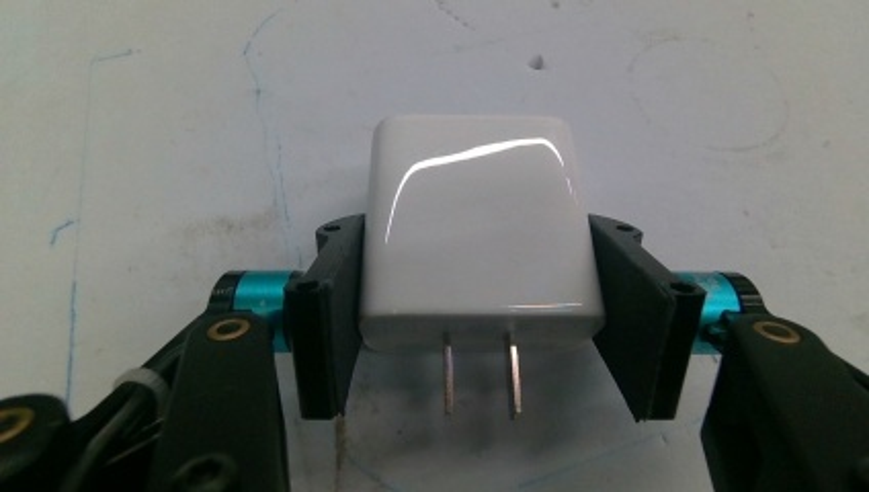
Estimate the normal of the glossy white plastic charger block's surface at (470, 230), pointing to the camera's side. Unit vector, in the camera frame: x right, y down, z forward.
[0.01, -0.44, -0.90]
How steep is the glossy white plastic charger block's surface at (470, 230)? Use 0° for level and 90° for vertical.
2 deg
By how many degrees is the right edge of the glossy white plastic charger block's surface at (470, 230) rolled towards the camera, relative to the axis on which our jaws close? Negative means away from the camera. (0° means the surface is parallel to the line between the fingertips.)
-1
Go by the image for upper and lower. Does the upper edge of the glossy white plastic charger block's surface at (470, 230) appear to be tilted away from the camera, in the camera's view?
yep
